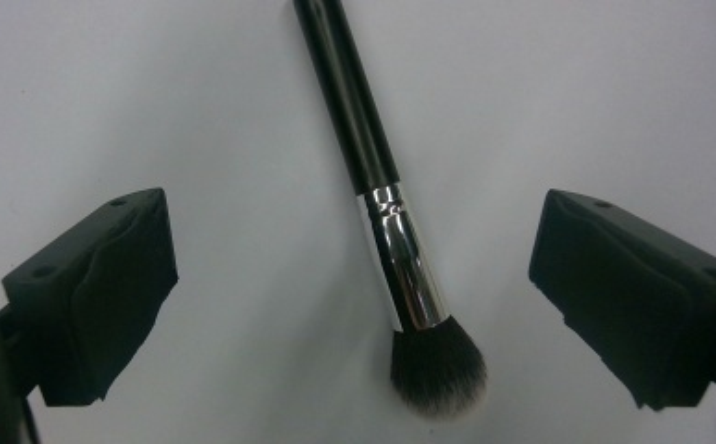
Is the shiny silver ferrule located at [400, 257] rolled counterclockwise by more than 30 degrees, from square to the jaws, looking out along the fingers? No.
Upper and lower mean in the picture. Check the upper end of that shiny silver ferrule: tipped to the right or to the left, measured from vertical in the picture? Left.
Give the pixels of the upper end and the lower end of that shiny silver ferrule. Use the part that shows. [377, 189] and [423, 329]
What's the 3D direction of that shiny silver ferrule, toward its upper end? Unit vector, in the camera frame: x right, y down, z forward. (-0.31, -0.95, -0.01)
